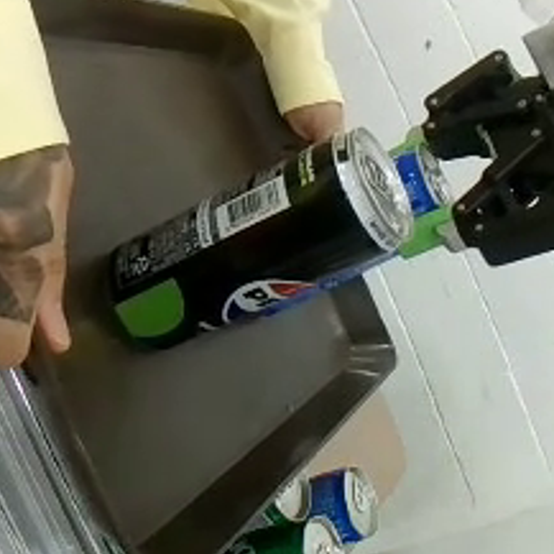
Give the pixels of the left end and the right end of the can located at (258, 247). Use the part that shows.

(117, 315) and (401, 182)

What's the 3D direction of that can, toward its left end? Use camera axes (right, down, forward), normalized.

(-0.84, 0.37, 0.40)

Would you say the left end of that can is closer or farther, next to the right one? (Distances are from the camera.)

Farther.

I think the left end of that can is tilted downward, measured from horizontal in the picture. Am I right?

Yes.

